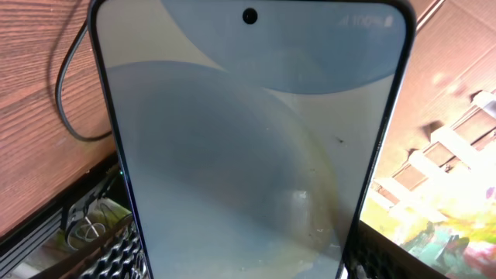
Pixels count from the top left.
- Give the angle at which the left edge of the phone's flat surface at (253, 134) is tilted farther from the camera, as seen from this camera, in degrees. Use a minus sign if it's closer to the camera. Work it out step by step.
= Normal (right, down, forward): x=-0.04, y=0.41, z=-0.91
Result: 1
